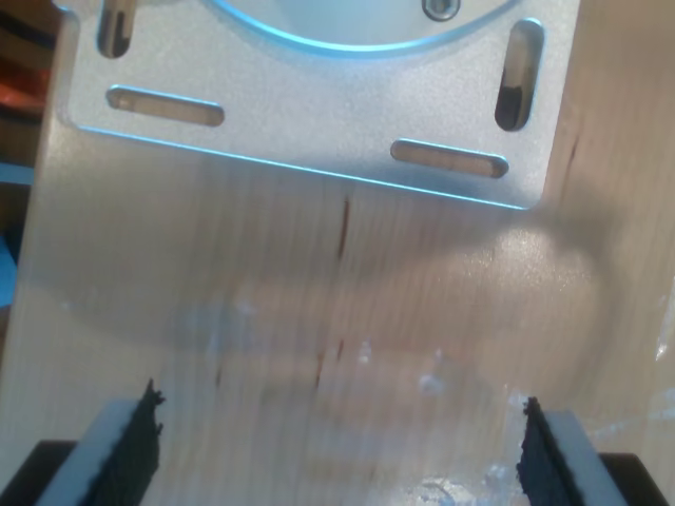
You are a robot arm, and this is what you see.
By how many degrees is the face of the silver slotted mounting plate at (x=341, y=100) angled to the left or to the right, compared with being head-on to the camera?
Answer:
0°.
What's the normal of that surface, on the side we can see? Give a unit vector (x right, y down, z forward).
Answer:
(0.00, 0.08, -1.00)
